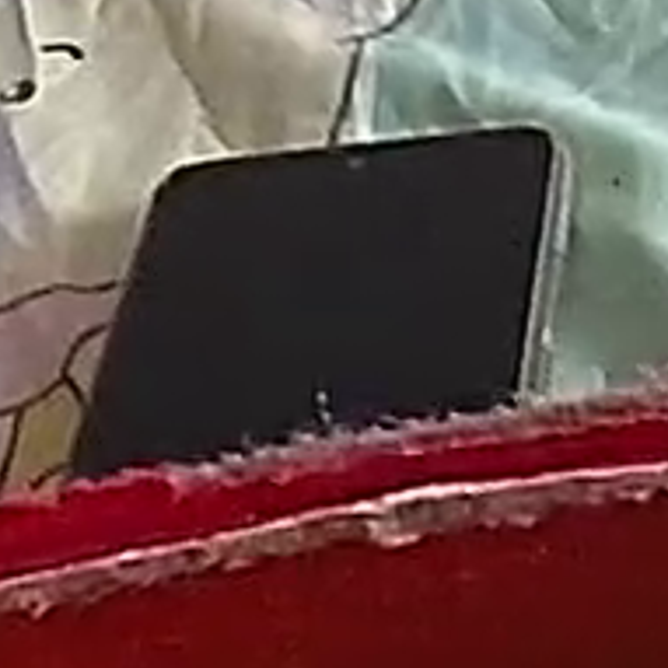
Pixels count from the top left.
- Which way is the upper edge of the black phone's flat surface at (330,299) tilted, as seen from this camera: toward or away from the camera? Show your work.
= Normal (right, down, forward): x=-0.24, y=-0.75, z=-0.61
Result: Away from the camera
